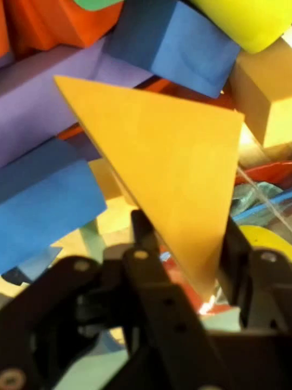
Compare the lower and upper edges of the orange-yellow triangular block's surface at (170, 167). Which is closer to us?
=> Lower.
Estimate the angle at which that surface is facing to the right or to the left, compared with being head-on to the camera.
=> 13 degrees right.
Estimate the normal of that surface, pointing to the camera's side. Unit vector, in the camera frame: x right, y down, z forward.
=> (0.15, -0.23, -0.96)
